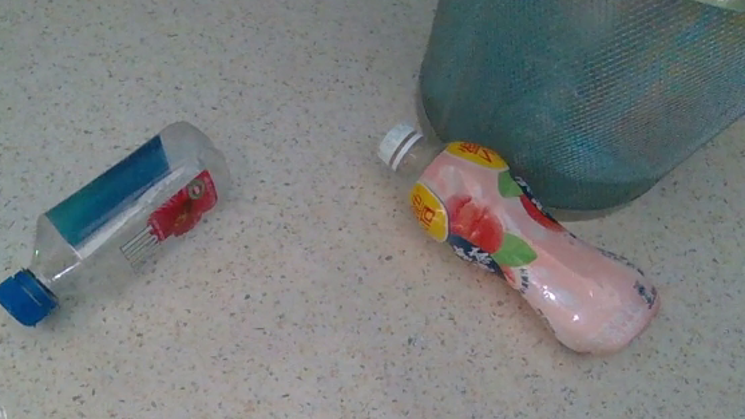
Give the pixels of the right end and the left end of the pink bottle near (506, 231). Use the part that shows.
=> (630, 341) and (389, 130)
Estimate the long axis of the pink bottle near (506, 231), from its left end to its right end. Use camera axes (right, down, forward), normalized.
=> x=0.73, y=0.65, z=-0.20
